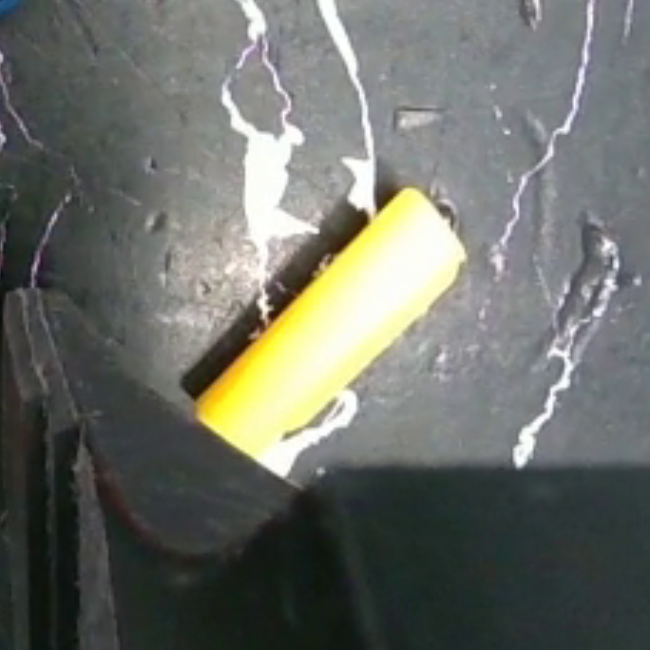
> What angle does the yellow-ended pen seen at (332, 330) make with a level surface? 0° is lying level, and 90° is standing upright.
4°
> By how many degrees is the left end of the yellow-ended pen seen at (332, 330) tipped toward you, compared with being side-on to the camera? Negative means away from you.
-8
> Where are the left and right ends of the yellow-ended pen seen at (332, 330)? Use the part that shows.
(217, 437) and (451, 220)
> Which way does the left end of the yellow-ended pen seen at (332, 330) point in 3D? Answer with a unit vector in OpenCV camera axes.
x=-0.71, y=0.69, z=0.14
